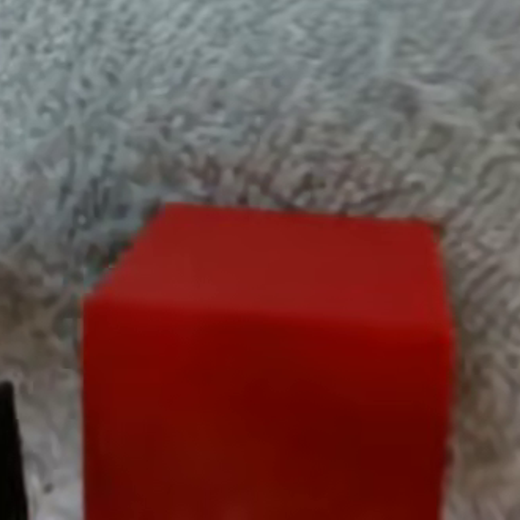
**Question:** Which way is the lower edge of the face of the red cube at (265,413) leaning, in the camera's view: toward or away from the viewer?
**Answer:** Away.

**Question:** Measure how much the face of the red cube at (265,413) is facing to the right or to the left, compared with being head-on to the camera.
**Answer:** 7° left.

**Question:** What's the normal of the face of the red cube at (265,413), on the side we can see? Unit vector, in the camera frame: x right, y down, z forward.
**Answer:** (-0.12, 0.26, -0.96)

